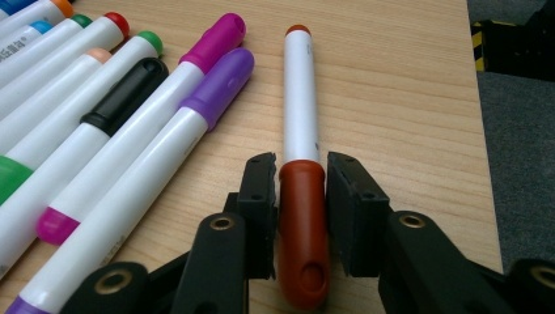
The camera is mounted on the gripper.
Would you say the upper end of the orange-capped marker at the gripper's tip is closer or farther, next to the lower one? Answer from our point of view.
farther
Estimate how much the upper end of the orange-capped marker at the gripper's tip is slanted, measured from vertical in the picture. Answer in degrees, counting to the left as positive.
1
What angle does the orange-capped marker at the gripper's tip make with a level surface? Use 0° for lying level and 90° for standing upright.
0 degrees
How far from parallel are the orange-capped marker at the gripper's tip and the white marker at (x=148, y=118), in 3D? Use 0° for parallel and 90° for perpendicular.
23 degrees
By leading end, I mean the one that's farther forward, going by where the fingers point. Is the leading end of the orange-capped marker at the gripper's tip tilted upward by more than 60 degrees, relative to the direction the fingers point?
nope
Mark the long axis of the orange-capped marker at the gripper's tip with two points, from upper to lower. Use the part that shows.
(x=298, y=25) and (x=303, y=309)
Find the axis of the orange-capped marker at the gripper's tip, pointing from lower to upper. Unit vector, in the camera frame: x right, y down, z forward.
x=0.03, y=-0.85, z=0.53
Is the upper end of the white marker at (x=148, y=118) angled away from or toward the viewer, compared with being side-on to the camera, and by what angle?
away by 25 degrees
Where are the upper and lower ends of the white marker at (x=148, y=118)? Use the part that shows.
(x=237, y=15) and (x=44, y=240)
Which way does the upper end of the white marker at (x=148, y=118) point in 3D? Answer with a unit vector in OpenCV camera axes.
x=0.41, y=-0.78, z=0.46
